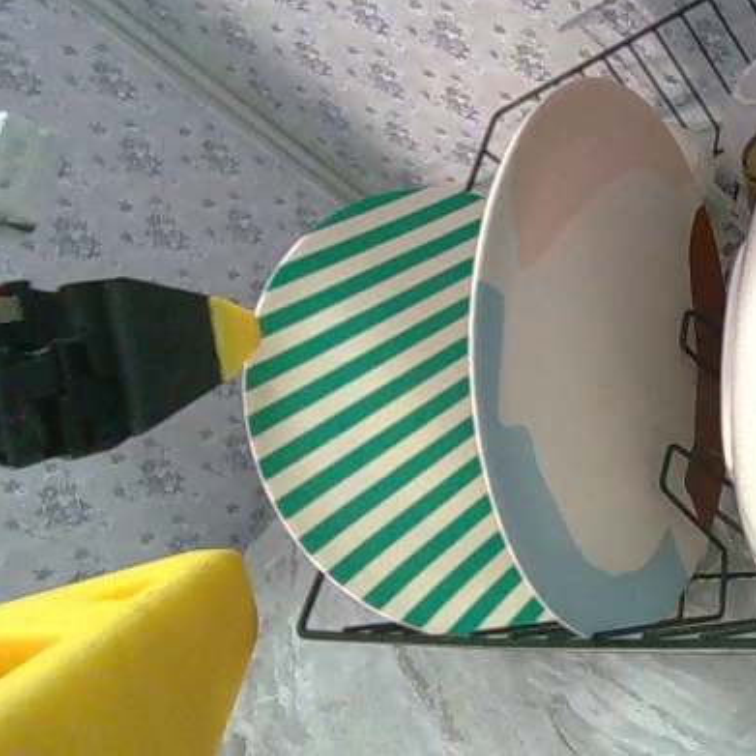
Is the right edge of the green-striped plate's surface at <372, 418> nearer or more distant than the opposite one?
more distant
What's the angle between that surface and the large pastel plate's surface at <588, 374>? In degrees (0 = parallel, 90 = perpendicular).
30°
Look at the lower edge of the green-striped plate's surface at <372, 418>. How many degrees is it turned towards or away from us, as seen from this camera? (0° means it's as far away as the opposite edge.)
12° towards
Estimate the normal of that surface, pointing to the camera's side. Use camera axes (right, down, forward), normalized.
(0.31, -0.25, -0.92)
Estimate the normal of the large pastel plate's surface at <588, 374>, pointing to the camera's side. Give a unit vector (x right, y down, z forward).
(0.71, 0.00, -0.71)
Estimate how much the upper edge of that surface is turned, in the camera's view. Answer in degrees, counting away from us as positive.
1
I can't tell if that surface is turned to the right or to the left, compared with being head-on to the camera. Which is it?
right
